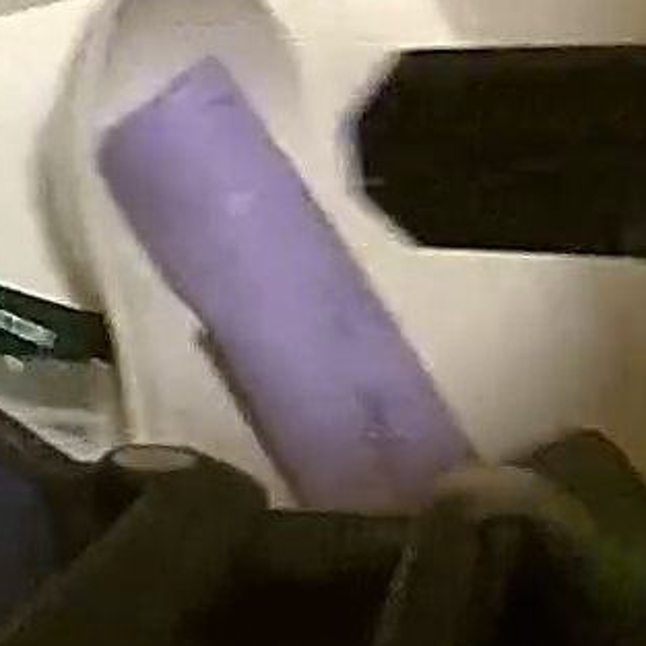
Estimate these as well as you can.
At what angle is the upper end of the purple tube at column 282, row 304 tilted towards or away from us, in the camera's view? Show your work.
Ends: upper column 146, row 97; lower column 408, row 514
Axis, lower to upper (right, down, forward): x=-0.55, y=-0.82, z=-0.18
Result: 9 degrees towards us
